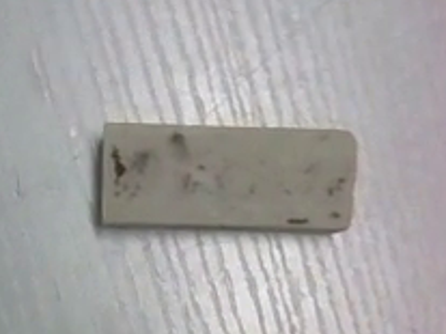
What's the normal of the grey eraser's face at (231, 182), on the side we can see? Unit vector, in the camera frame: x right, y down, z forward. (0.15, -0.14, -0.98)
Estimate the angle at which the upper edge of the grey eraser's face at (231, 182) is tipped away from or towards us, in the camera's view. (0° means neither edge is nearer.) Away from us by 7 deg
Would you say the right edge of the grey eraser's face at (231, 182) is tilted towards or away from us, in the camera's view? Away from us
